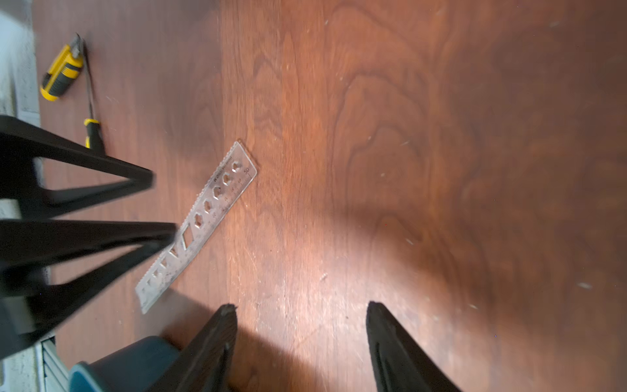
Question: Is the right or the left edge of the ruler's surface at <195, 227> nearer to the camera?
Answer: The right edge

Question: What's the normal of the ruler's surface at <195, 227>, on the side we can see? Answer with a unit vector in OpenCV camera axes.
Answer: (-0.45, 0.06, -0.89)

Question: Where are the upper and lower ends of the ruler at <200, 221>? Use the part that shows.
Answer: <249, 151> and <137, 311>

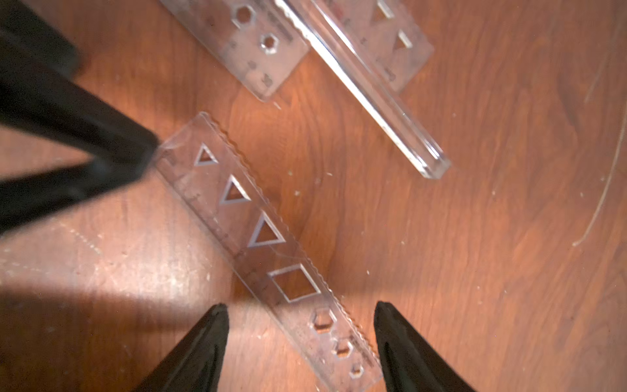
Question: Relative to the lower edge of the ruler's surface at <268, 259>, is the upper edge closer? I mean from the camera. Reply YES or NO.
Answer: YES

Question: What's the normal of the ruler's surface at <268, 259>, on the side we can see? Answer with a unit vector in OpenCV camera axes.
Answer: (0.23, 0.18, -0.96)

